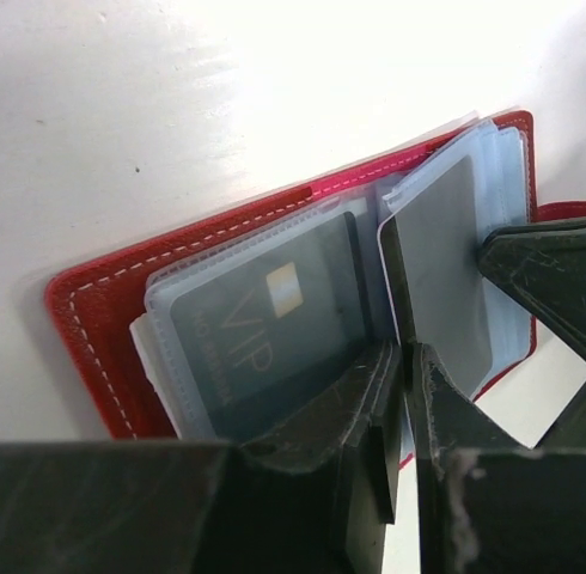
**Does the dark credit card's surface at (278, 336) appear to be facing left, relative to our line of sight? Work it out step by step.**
Normal (right, down, forward): [0.61, 0.17, -0.77]
Result: no

